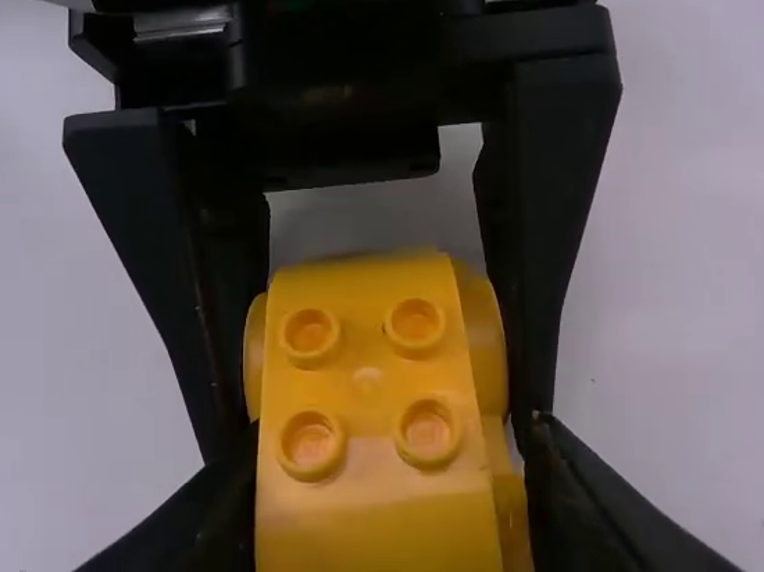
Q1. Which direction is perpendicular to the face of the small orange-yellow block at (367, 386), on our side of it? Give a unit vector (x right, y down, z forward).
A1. x=-0.06, y=-0.54, z=-0.84

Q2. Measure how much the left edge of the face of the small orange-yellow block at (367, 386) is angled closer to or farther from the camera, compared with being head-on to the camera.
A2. 5 degrees farther

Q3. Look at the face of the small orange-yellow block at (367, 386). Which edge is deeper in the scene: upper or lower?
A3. Upper

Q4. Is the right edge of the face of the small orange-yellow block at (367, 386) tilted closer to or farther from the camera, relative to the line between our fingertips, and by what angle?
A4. 1 degree closer

